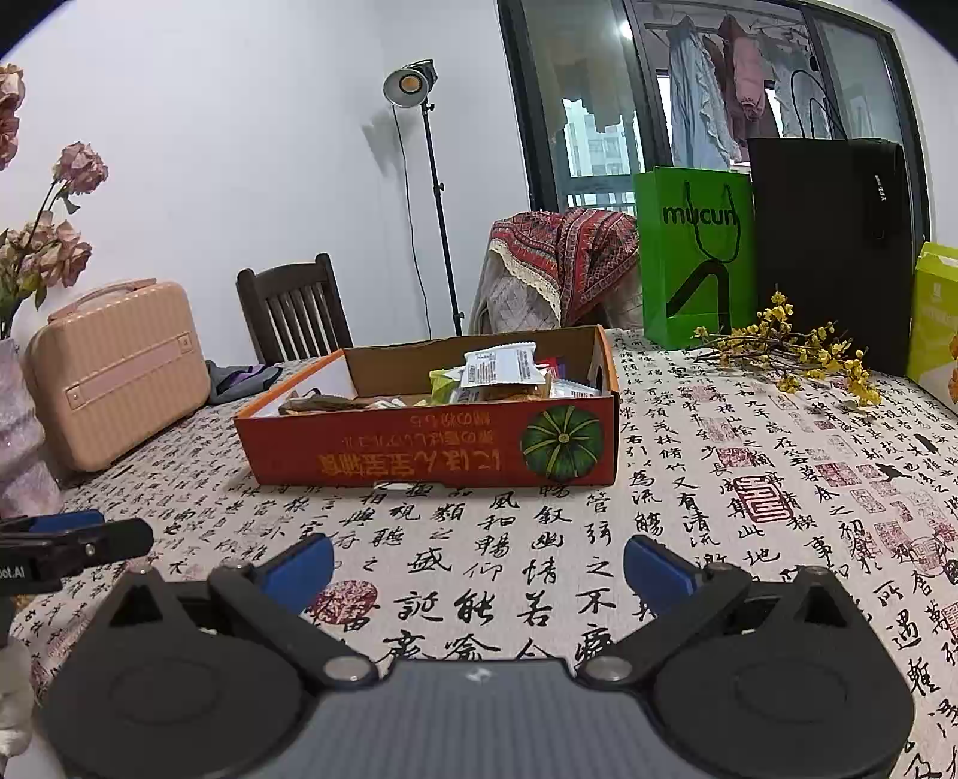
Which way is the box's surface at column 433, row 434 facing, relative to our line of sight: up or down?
Down.

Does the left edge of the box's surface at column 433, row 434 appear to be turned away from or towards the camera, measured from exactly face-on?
Away.

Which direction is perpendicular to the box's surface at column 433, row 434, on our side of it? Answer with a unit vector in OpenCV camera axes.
[-0.19, 0.41, -0.90]

